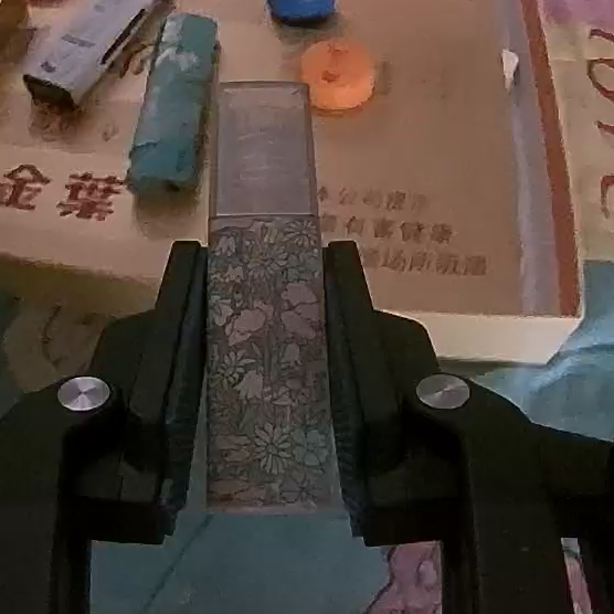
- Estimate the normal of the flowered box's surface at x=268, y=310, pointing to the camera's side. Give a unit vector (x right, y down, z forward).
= (0.04, -0.34, -0.94)
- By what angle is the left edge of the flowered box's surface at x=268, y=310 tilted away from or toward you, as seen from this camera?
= 0°
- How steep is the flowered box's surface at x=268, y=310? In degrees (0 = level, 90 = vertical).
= 7°
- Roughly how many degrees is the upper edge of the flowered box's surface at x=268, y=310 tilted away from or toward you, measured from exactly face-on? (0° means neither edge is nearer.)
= away by 20°
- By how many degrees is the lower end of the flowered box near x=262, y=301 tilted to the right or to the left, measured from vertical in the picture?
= right by 1°
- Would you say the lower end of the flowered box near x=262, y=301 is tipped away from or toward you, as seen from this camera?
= toward
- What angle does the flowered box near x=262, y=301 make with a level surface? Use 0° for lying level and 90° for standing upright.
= 7°
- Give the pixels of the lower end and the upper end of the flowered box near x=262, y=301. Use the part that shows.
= x=266, y=517 and x=259, y=81
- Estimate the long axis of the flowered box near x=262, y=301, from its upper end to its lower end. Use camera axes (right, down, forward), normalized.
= (0.05, 0.94, -0.34)
